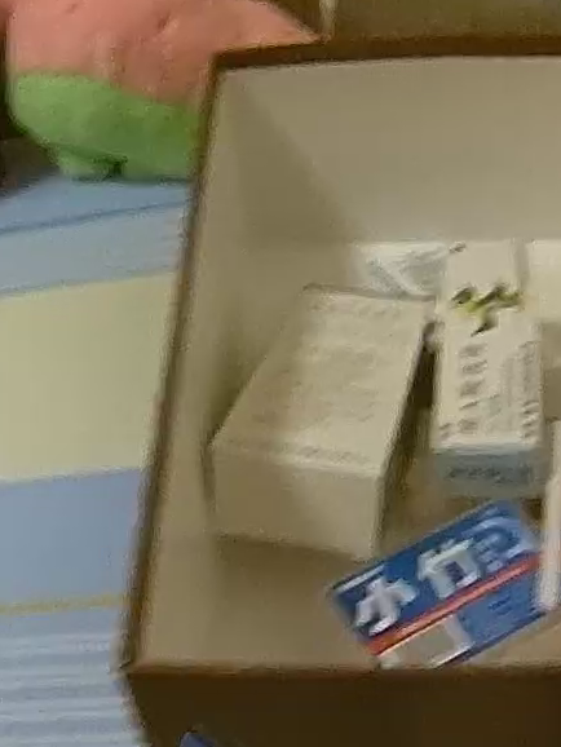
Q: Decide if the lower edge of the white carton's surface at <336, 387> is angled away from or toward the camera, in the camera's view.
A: Toward
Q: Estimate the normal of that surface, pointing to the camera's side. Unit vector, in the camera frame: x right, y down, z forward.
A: x=-0.02, y=-0.89, z=-0.46
